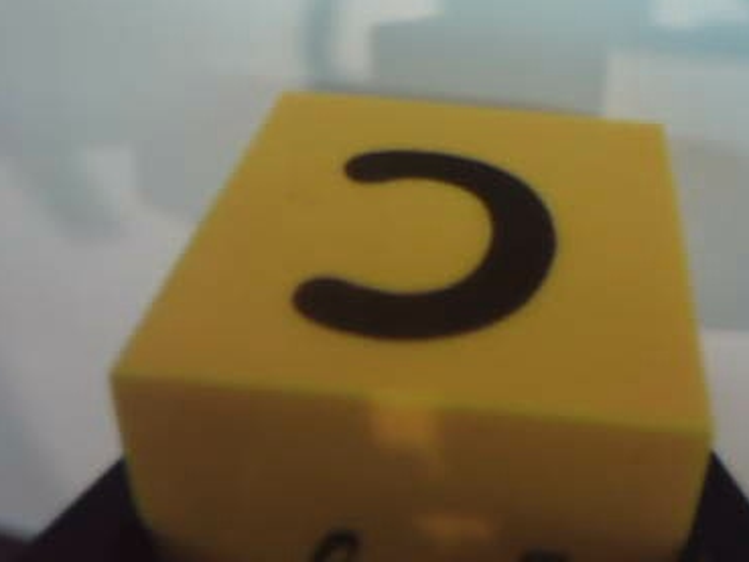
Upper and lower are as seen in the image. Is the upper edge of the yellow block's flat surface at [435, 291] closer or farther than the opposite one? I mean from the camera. farther
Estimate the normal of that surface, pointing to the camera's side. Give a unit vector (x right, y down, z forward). [0.00, -0.75, -0.66]
